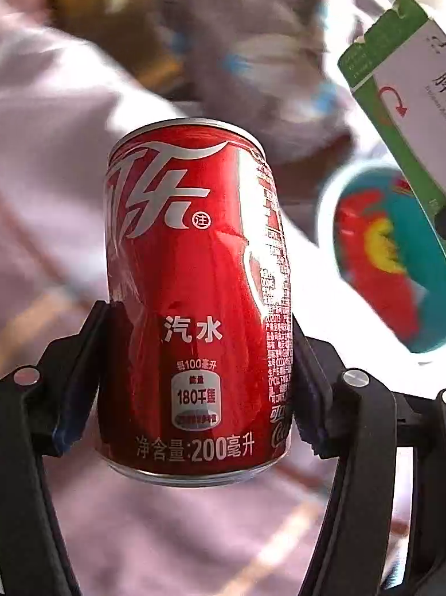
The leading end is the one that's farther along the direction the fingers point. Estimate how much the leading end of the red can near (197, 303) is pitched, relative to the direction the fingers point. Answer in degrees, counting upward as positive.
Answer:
54
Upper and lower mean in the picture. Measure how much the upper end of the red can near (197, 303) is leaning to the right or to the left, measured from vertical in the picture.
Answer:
Left by 2 degrees.
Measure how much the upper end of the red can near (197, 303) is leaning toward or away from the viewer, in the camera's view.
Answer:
Away by 10 degrees.
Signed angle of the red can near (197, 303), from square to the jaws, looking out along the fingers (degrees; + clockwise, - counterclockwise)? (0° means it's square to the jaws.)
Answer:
-2
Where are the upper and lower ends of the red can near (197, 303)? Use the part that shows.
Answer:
(189, 118) and (203, 486)
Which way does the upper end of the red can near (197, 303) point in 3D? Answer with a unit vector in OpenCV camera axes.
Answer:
x=-0.05, y=-0.99, z=0.14
